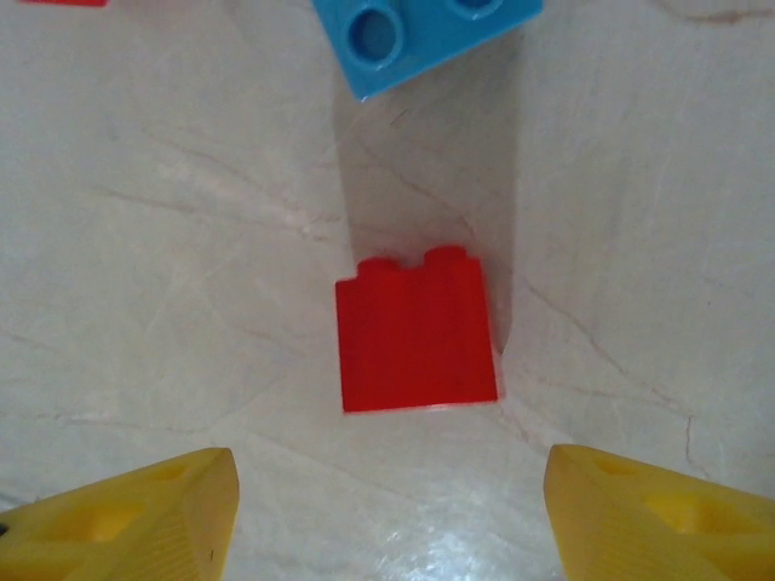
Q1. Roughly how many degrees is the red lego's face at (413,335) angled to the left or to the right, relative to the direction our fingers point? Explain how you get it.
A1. Normal (right, down, forward): [-0.26, -0.19, -0.95]
Fingers: [-0.01, -0.44, 0.90]
Result: To the left by 18°

